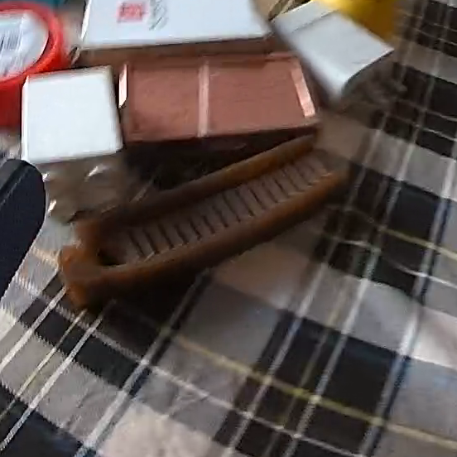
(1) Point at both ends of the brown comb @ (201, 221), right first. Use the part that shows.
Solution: (340, 159) and (59, 273)
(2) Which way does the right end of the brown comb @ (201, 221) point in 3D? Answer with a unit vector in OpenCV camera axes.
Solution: x=0.87, y=-0.39, z=0.29
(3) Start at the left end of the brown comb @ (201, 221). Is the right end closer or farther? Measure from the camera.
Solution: farther
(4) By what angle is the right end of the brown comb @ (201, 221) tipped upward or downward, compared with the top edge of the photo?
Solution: 22° upward
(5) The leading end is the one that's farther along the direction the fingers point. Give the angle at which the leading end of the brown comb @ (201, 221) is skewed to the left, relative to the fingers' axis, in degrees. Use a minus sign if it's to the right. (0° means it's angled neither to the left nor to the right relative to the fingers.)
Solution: -59
